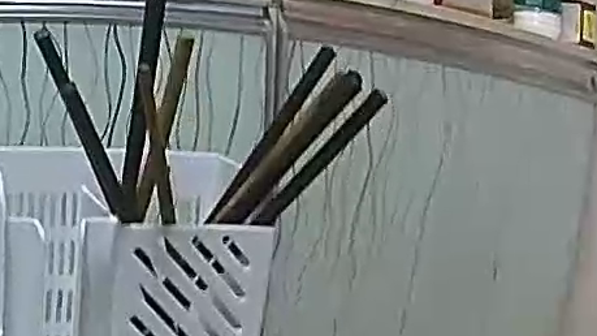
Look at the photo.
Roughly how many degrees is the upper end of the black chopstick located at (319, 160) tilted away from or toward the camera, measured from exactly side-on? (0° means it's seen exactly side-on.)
8 deg toward the camera.
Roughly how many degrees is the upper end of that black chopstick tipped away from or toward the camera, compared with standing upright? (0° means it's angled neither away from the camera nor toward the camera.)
2 deg toward the camera.
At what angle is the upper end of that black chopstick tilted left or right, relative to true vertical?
36 deg right.
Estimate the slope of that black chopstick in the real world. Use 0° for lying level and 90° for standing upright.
54 deg.
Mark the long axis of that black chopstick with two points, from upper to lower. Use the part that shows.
(384, 92) and (254, 227)
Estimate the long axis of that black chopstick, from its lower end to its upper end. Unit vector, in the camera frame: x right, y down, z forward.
x=0.69, y=-0.70, z=-0.16
